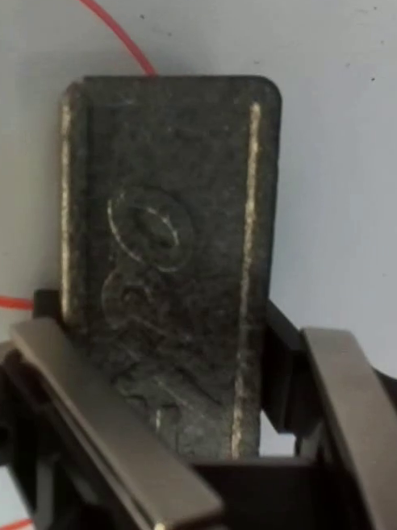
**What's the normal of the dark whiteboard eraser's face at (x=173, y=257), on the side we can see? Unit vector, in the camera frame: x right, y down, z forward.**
(0.26, 0.13, -0.96)

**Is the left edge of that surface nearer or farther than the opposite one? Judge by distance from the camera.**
nearer

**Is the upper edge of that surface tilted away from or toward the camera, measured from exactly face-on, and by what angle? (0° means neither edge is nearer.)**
7° toward the camera

